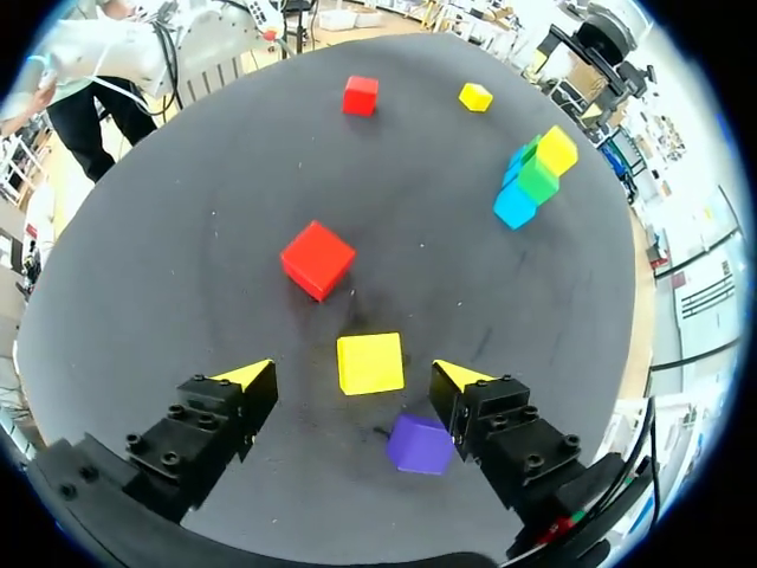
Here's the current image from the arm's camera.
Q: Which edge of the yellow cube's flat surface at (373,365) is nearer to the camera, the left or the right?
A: The left edge
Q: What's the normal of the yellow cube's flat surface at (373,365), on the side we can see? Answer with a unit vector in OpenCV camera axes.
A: (0.21, -0.23, -0.95)
